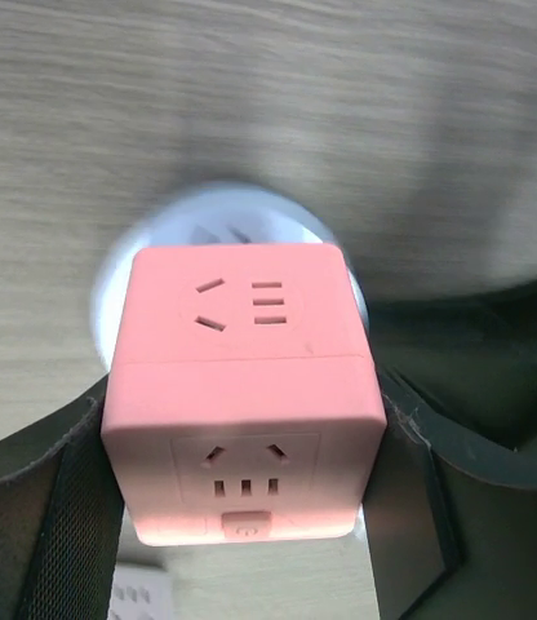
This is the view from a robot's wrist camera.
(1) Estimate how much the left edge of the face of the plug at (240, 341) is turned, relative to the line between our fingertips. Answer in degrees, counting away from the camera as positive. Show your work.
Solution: Normal (right, down, forward): (0.02, -0.72, -0.70)
Line between the fingertips: (1.00, 0.00, 0.03)
Result: 0
